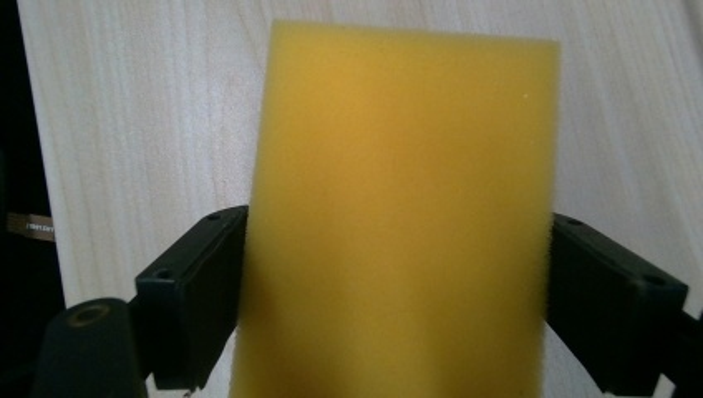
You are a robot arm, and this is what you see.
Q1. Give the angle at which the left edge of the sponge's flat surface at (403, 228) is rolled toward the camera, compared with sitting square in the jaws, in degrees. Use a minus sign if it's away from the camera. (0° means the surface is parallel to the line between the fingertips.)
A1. -1

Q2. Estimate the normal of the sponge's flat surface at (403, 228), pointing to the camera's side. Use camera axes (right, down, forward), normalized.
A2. (-0.02, -0.04, -1.00)

